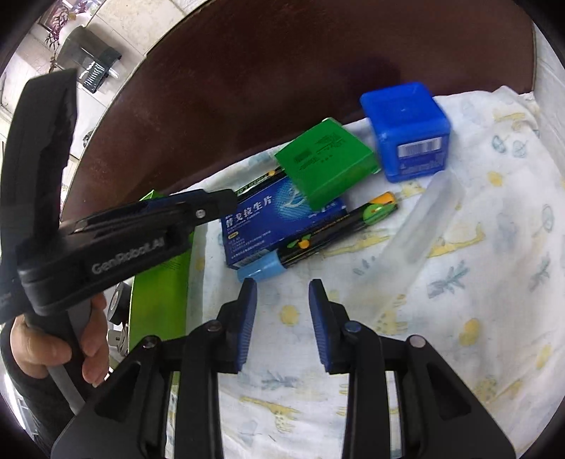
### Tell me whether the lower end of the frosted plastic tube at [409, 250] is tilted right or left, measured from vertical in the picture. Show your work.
Ends: lower [352, 318]; upper [454, 174]
Result: left

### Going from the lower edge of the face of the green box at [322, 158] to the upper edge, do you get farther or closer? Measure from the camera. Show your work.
Normal (right, down, forward): [-0.44, -0.39, -0.81]
Result: farther

